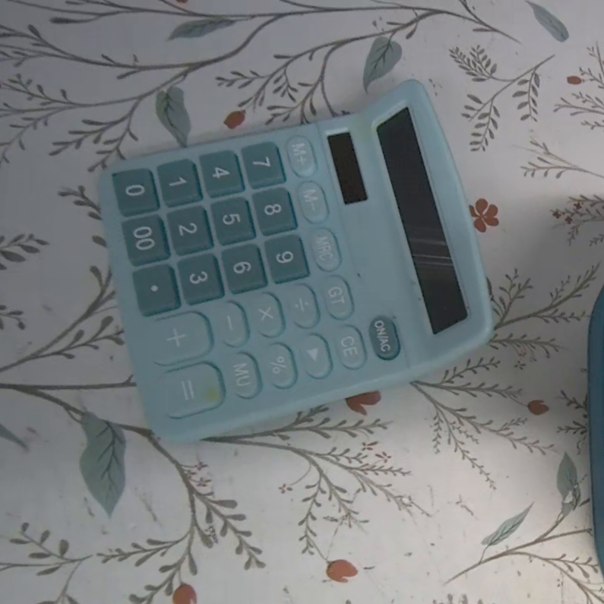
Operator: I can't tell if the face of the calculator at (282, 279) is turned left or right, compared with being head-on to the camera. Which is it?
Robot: left
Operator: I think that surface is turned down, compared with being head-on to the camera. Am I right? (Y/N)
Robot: N
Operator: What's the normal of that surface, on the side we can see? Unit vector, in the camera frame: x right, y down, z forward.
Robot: (-0.39, -0.39, -0.83)
